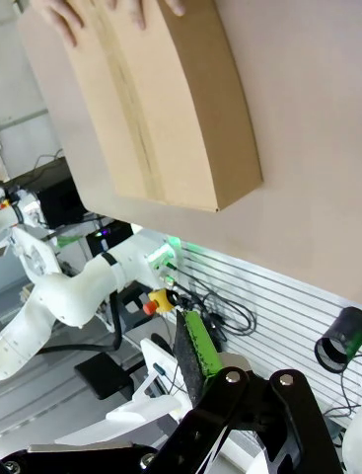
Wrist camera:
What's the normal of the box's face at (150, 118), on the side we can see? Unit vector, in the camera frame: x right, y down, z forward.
x=-0.74, y=0.43, z=-0.52
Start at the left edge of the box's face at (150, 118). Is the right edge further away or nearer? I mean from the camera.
nearer
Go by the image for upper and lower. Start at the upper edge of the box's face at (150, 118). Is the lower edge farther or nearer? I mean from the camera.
farther
